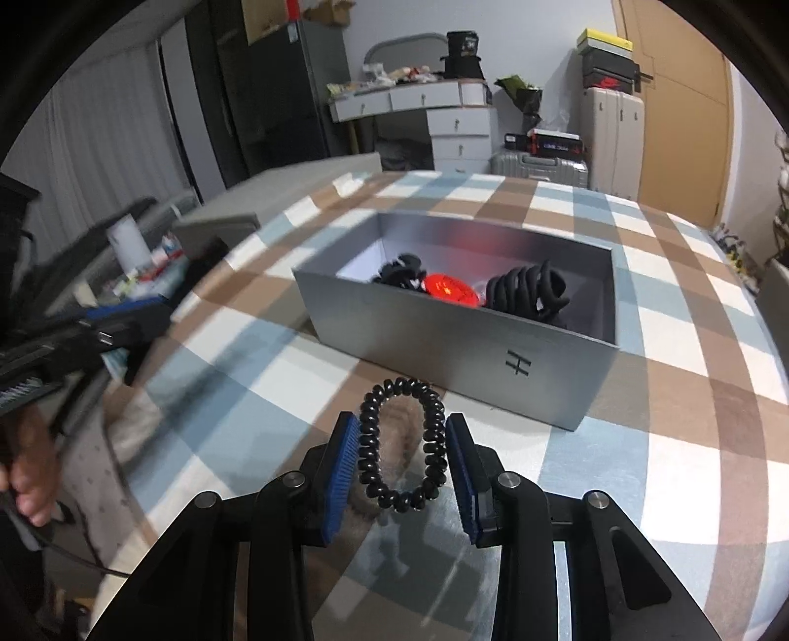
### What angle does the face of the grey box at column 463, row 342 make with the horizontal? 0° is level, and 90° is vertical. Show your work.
Normal (right, down, forward): x=-0.53, y=0.59, z=-0.61
Up: x=-0.15, y=-0.76, z=-0.64
Result: 89 degrees

